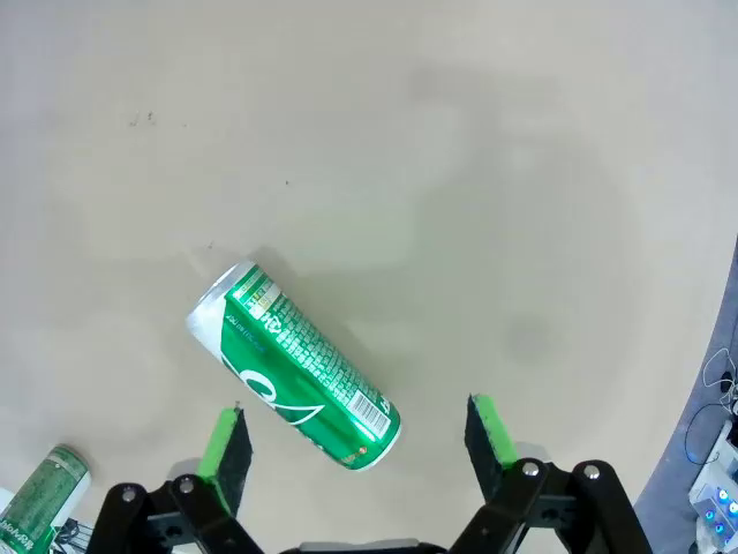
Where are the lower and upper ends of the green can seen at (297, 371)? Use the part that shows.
(384, 455) and (214, 283)

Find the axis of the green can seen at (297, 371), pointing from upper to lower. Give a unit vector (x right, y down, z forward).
(0.63, 0.74, 0.23)

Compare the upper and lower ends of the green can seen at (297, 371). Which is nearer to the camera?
The upper end

